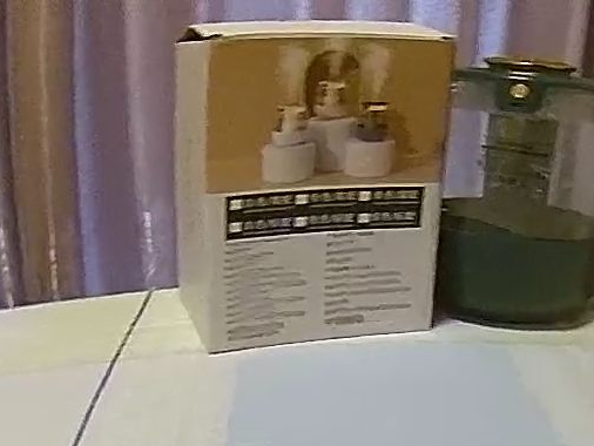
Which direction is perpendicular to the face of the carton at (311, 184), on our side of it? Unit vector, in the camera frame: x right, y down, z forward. [0.23, 0.19, -0.95]
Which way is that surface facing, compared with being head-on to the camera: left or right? Right.
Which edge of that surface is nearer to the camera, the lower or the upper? The upper edge.
